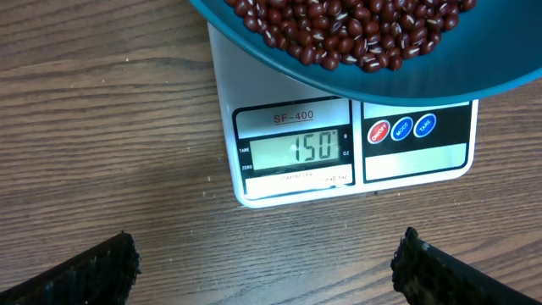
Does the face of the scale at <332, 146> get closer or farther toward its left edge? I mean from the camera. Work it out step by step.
Normal (right, down, forward): [0.07, 0.23, -0.97]
Result: closer
